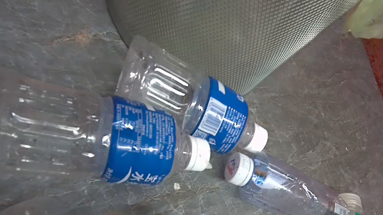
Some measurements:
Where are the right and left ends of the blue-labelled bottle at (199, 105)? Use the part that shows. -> (263, 148) and (125, 55)
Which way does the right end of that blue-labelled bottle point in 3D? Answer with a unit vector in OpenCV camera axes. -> x=0.83, y=0.49, z=0.26
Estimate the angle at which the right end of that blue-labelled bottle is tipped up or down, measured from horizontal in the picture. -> 34° down
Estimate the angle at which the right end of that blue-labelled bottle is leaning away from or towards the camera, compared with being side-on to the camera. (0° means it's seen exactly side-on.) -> 18° away from the camera
